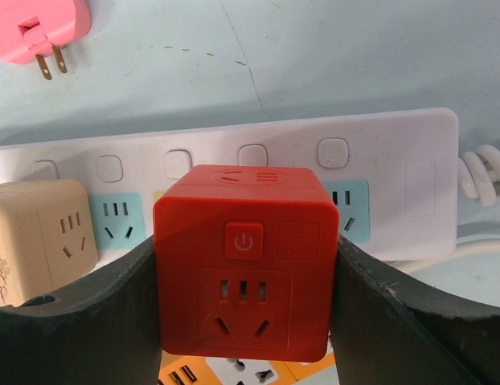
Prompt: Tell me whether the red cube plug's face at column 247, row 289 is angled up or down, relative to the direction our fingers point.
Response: Up.

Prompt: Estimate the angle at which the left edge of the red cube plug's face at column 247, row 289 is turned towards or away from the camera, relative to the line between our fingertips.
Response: 3 deg away.

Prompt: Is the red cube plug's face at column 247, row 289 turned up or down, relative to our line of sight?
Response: Down.

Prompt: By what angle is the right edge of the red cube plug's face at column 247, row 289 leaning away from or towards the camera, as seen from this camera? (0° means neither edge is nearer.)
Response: 3 deg towards.

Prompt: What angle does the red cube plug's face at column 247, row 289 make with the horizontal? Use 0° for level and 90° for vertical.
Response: 6 deg.

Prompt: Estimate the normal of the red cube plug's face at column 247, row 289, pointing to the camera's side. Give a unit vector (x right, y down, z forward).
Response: [-0.04, 0.17, -0.99]

